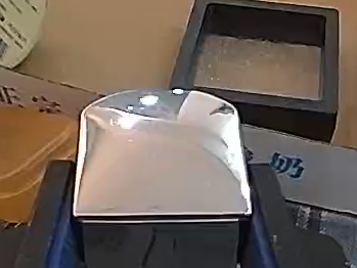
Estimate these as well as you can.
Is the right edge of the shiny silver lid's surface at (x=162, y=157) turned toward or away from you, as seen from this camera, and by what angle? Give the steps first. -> Normal (right, down, forward): [-0.02, -0.62, -0.78]
Result: 2° toward.
